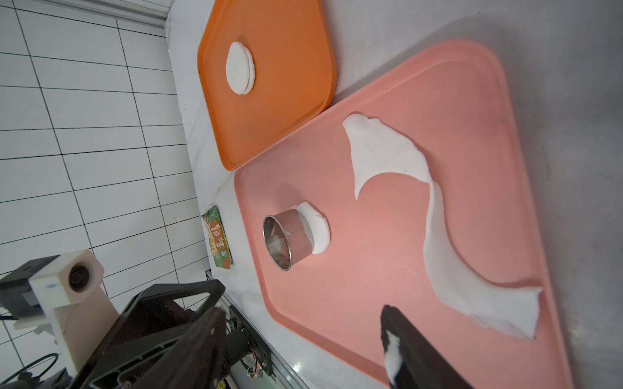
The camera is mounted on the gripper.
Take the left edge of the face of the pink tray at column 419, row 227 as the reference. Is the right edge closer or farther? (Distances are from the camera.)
closer
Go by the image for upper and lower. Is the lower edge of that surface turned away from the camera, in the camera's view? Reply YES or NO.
YES
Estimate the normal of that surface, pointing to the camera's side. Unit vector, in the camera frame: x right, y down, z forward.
[-0.73, 0.21, -0.65]
